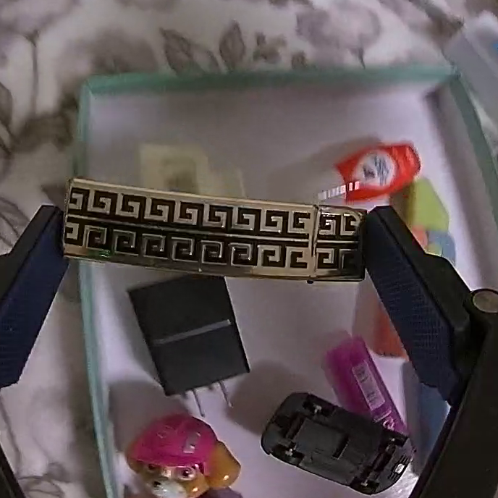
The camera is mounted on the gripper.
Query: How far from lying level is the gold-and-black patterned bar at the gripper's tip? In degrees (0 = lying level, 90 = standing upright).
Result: 2 degrees.
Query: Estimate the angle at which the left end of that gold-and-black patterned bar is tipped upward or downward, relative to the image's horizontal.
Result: 7 degrees up.
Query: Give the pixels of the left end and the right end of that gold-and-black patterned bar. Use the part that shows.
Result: (64, 214) and (363, 251)
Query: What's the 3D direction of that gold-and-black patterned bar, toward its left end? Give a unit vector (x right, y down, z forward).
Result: [-0.98, -0.11, -0.16]
